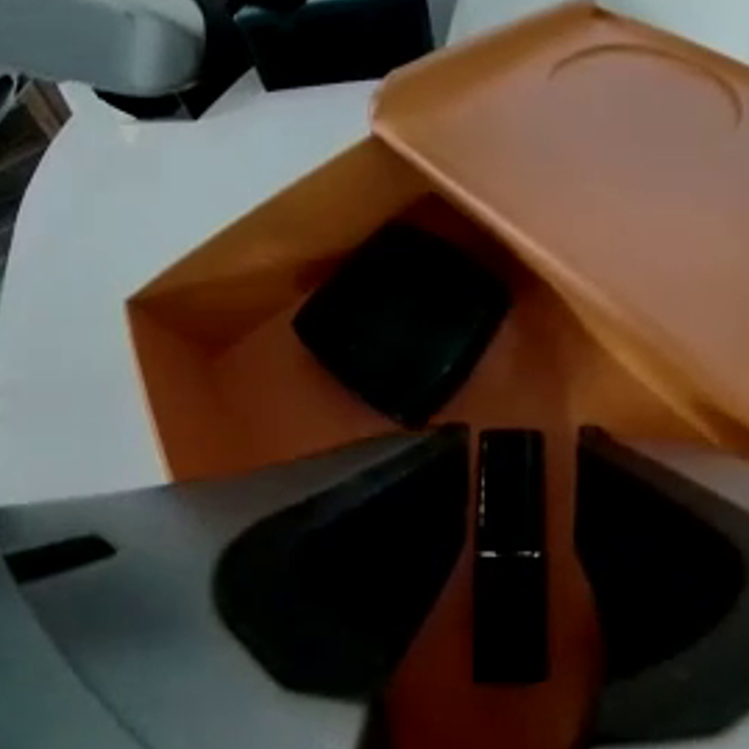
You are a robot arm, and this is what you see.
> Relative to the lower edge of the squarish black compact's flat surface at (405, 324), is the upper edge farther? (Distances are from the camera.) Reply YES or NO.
YES
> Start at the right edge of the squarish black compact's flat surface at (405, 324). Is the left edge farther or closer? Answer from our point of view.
farther
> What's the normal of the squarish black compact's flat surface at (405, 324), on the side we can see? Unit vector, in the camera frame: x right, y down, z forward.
x=-0.32, y=-0.29, z=-0.90
